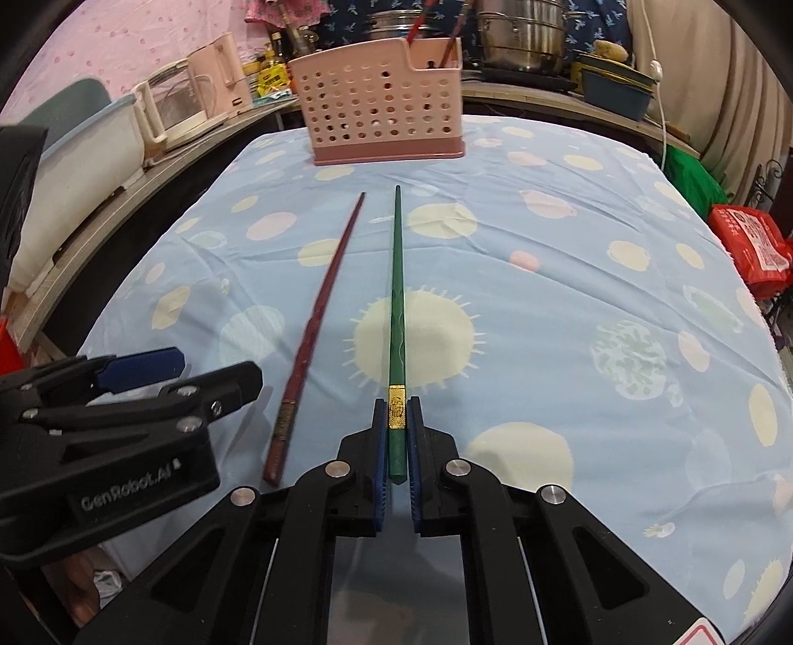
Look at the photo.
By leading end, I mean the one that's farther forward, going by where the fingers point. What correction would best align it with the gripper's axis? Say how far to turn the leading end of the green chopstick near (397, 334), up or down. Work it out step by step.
Ends: upper (398, 185); lower (396, 483)
Axis, lower to upper (right, down, forward): [0.01, -0.73, 0.68]
Fingers: [0.00, -0.22, 0.98]
Result: turn it down by 34°
